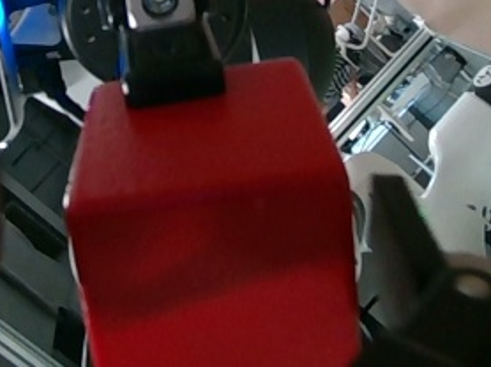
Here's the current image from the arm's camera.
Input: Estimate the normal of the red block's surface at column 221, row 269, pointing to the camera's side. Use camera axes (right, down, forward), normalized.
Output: (0.06, 0.49, -0.87)
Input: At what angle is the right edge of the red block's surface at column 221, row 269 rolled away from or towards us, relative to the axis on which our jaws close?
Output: Away by 2°.
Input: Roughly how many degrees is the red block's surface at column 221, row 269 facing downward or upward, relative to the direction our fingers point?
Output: Down by 3°.
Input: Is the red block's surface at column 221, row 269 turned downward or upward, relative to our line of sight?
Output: Down.
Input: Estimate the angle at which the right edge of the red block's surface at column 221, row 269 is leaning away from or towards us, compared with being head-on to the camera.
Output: Away by 2°.
